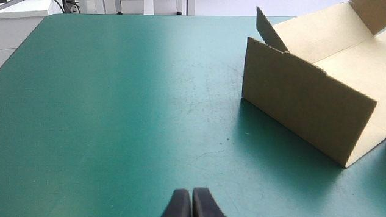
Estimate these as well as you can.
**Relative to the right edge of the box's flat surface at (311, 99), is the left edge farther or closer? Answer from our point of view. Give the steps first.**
Normal (right, down, forward): [-0.81, 0.41, -0.43]
Result: farther

